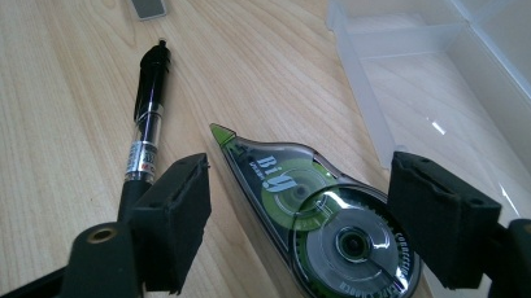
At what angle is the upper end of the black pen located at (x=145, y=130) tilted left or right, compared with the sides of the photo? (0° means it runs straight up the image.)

8 deg right

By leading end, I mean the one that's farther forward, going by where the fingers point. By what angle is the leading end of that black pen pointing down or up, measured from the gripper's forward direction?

42 deg up

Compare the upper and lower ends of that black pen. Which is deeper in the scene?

the upper end

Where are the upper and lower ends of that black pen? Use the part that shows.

(x=159, y=38) and (x=132, y=221)

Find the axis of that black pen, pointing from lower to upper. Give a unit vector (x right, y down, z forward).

x=-0.09, y=-0.86, z=0.50

